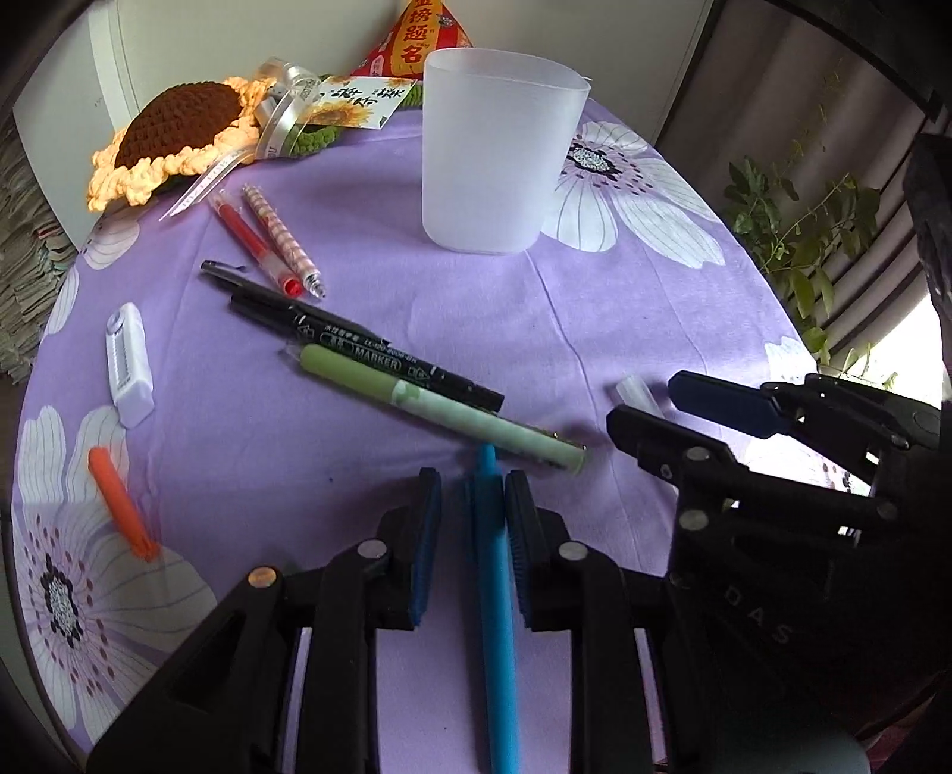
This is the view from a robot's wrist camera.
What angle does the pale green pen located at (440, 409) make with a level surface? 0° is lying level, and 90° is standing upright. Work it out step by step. Ends: left (297, 354); right (584, 461)
Axis, right to left (right, down, forward): [-0.94, -0.34, 0.04]
Up: [0.11, -0.44, -0.89]
Result: 0 deg.
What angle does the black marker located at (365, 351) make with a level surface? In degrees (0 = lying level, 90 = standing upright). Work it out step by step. Ends: left (232, 296); right (501, 405)
Axis, right to left (right, down, forward): [-0.93, -0.37, 0.10]
Up: [0.11, -0.44, -0.89]
Result: 2 deg.
